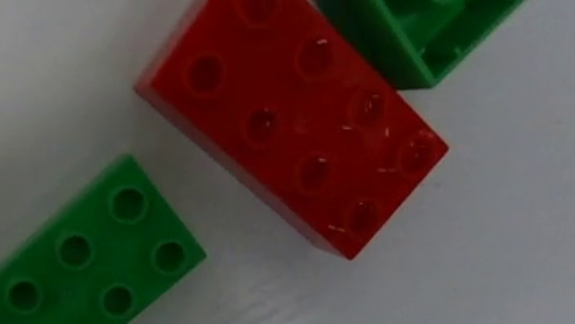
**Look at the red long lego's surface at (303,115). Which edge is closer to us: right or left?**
Left.

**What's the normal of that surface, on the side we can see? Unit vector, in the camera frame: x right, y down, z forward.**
[0.37, 0.09, -0.92]

